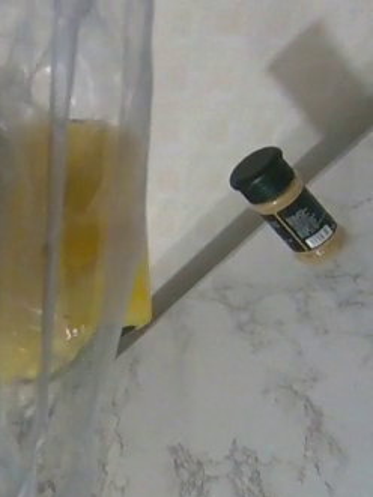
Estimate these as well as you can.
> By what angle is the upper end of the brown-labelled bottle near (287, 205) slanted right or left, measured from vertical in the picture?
left by 40 degrees
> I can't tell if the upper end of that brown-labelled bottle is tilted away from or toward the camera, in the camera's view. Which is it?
toward the camera
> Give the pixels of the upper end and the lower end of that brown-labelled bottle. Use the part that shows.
(246, 156) and (329, 256)
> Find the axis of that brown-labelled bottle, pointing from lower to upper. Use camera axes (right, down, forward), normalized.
x=-0.56, y=-0.64, z=-0.52
